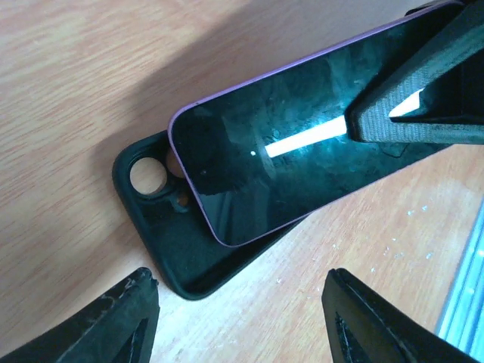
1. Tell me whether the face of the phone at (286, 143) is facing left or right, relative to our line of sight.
Right
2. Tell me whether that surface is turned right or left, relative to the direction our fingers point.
Right
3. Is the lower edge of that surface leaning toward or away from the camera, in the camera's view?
Away from the camera
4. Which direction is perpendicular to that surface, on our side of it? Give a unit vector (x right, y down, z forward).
(0.23, 0.28, -0.93)
